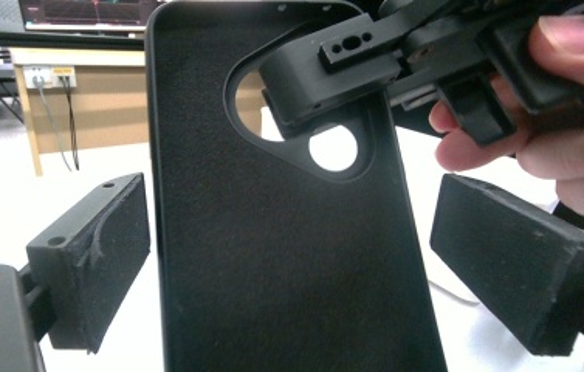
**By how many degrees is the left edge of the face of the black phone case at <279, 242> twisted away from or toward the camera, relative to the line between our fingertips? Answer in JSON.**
{"direction": "toward", "degrees": 7}

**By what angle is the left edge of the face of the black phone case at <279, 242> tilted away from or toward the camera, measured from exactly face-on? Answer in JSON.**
{"direction": "toward", "degrees": 11}

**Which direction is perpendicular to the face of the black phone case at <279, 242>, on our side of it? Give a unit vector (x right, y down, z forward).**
[0.22, -0.28, -0.94]

